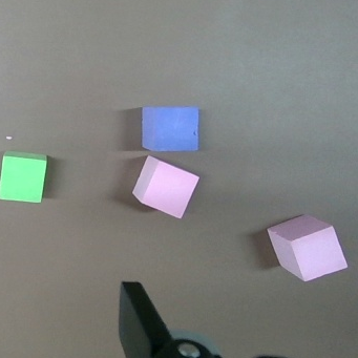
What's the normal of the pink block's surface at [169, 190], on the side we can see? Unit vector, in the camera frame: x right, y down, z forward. x=0.30, y=0.17, z=-0.94
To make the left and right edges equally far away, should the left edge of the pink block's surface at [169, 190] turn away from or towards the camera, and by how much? Turn it 17 deg away from the camera
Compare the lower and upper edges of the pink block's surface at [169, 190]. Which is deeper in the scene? The lower edge
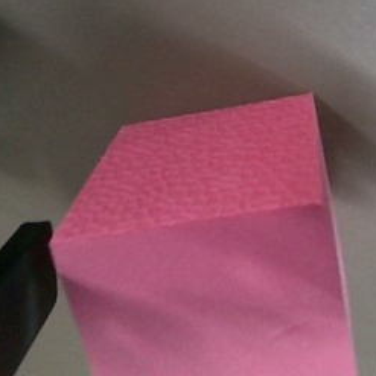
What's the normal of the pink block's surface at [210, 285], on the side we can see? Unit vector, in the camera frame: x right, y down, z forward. x=-0.16, y=0.50, z=-0.85
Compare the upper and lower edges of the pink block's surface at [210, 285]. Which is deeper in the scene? The lower edge
